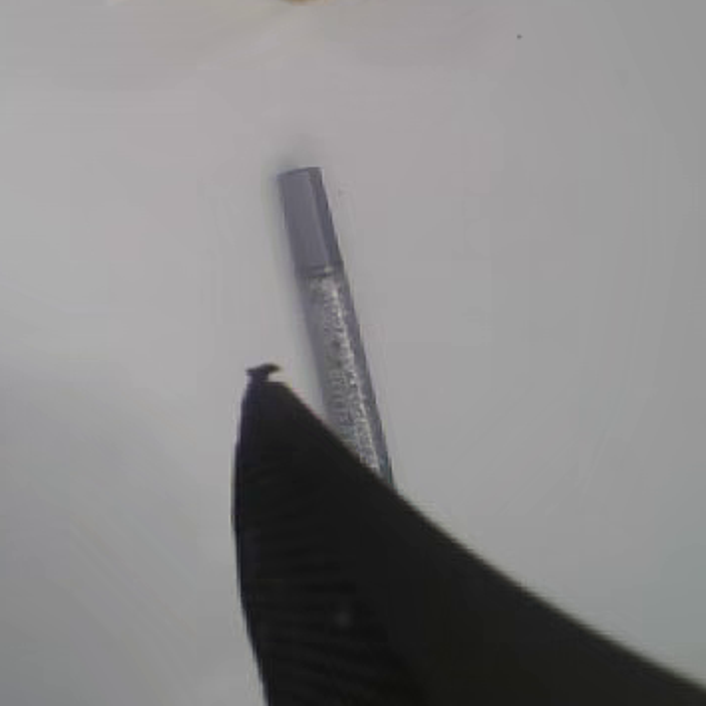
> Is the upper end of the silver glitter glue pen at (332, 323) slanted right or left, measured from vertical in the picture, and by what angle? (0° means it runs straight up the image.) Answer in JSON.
{"direction": "left", "degrees": 13}
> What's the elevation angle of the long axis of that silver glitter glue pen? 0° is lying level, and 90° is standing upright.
1 degree
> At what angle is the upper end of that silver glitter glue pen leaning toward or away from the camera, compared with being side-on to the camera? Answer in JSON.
{"direction": "toward", "degrees": 11}
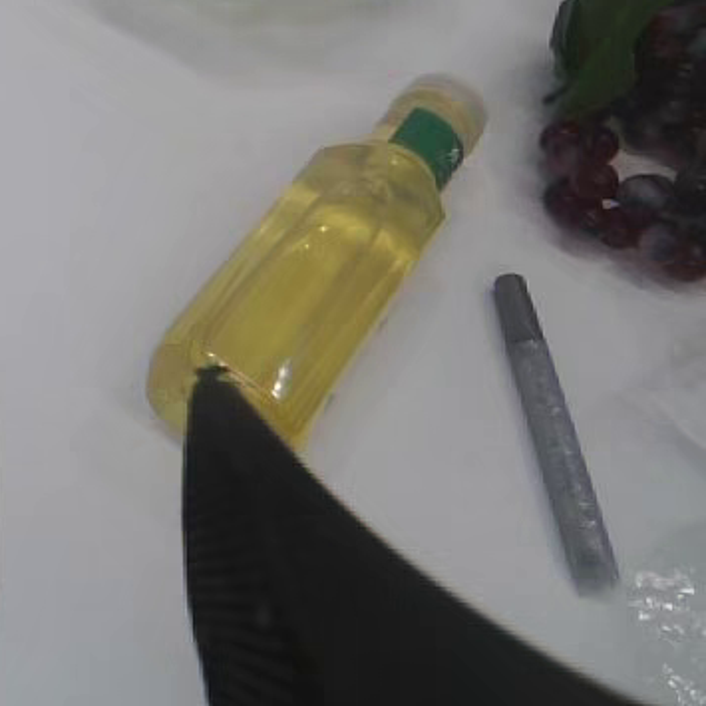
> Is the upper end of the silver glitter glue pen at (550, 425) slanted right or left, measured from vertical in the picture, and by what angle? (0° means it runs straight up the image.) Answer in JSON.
{"direction": "left", "degrees": 17}
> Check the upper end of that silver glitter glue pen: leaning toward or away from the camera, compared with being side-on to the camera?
Away
